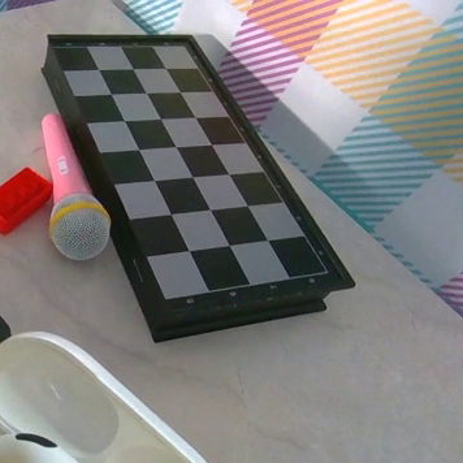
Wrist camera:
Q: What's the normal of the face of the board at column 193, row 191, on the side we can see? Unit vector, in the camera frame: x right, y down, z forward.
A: (0.43, -0.62, -0.66)
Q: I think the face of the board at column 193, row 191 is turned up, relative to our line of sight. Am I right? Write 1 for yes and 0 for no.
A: 1
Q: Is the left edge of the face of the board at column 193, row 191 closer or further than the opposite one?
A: closer
